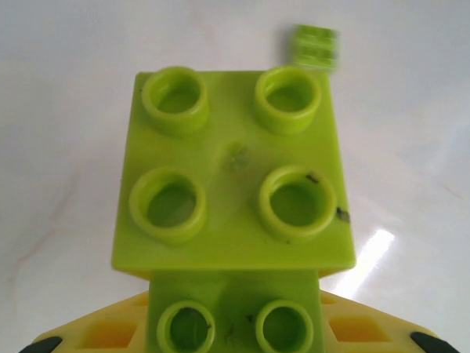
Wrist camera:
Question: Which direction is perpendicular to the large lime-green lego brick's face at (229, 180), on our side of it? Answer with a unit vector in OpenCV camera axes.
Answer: (0.01, -0.32, -0.95)

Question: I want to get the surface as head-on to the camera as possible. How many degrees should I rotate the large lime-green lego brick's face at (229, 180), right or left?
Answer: 0 degrees.

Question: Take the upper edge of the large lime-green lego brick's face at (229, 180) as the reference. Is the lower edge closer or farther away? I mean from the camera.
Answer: Closer.

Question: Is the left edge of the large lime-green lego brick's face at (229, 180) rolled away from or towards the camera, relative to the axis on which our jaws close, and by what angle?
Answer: 1 degree towards the camera.

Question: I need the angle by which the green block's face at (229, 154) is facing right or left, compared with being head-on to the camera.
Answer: 0 degrees.

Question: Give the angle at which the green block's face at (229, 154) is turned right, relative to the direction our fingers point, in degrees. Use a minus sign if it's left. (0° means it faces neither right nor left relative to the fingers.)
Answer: 1

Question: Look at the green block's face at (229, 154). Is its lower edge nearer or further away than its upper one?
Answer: Nearer.

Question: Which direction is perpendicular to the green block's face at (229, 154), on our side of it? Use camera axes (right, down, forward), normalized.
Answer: (0.01, -0.33, -0.94)

